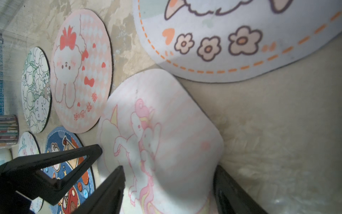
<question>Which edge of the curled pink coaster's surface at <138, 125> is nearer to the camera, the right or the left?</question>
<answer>Right</answer>
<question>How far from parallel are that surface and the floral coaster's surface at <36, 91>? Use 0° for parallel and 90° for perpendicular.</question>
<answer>7°</answer>
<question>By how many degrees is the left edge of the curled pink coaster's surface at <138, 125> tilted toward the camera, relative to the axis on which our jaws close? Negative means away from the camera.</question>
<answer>-34</answer>
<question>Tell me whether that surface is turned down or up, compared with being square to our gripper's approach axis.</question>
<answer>Up</answer>
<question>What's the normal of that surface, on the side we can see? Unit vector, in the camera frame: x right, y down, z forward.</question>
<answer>[-0.55, -0.02, -0.84]</answer>
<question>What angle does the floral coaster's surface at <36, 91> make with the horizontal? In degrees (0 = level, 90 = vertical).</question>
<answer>0°</answer>
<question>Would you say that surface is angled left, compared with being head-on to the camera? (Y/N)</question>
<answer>Y</answer>
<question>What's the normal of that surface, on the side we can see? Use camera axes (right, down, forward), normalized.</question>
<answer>[-0.44, 0.02, -0.90]</answer>
